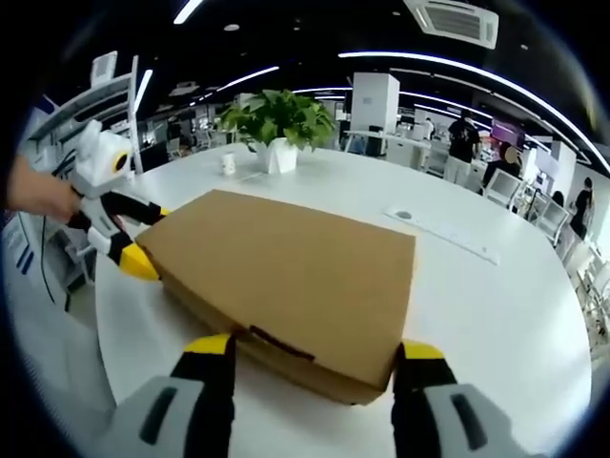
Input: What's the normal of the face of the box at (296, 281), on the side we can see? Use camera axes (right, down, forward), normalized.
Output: [-0.03, -0.84, -0.55]
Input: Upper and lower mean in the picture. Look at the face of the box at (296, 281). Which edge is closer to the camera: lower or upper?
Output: the lower edge
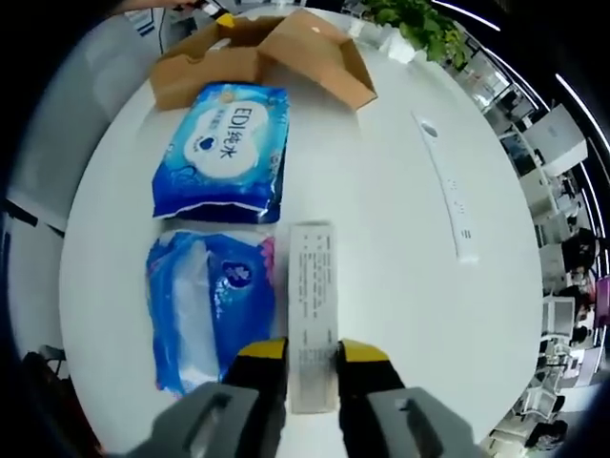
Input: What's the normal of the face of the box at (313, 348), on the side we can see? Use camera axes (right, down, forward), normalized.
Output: [-0.02, -0.45, -0.89]
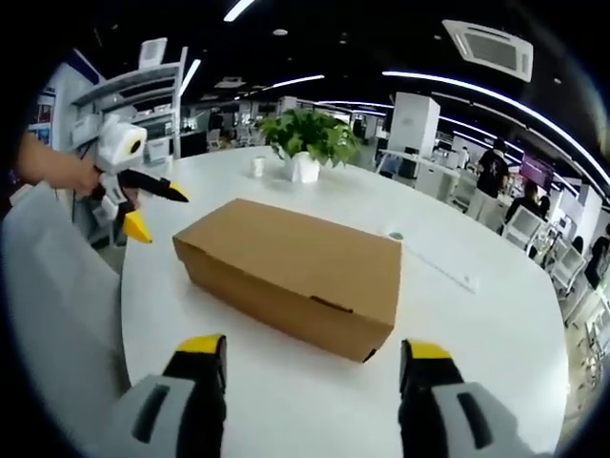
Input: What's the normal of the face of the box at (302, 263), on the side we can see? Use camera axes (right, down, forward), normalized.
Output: [0.07, -0.86, -0.50]
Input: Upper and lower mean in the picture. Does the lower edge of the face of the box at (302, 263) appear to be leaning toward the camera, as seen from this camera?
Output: yes
